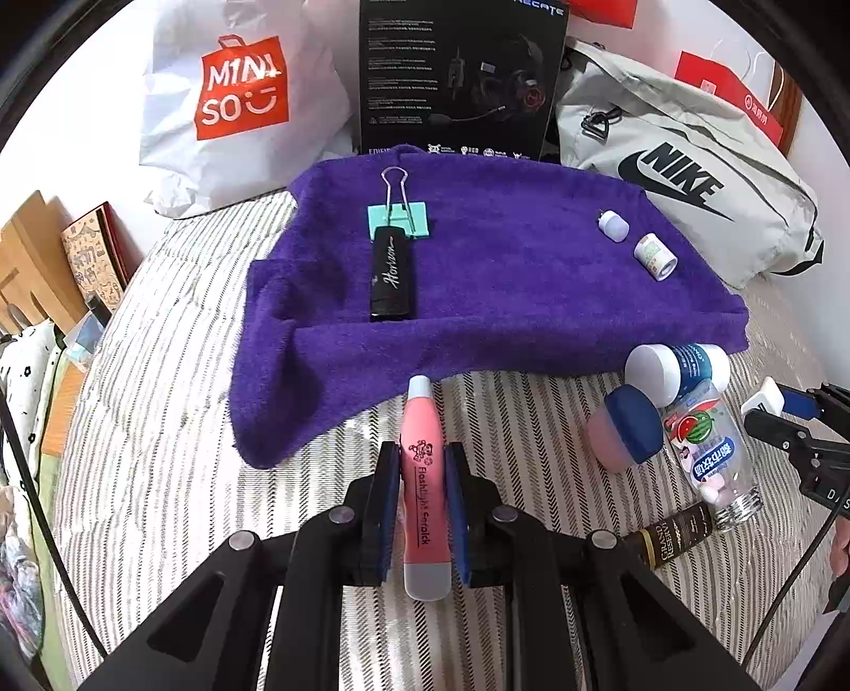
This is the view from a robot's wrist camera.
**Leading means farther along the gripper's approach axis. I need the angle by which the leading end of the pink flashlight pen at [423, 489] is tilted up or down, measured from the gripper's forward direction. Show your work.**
Ends: upper [417, 376]; lower [430, 601]
Axis, lower to upper (right, down, forward): (-0.06, -0.84, 0.54)
Fingers: (-0.02, -0.19, 0.98)
Result: 46 degrees up

